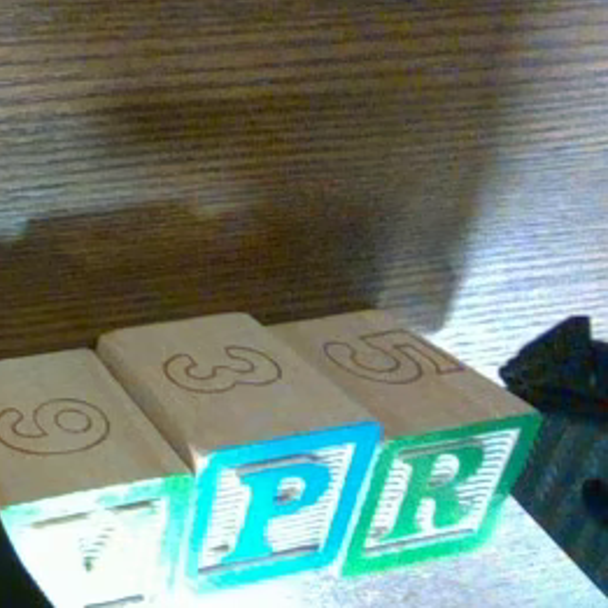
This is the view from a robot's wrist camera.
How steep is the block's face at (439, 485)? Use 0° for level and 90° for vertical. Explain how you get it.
Normal (right, down, forward): (0.61, 0.47, -0.64)
Up: (0.62, 0.49, -0.62)
Result: 2°.

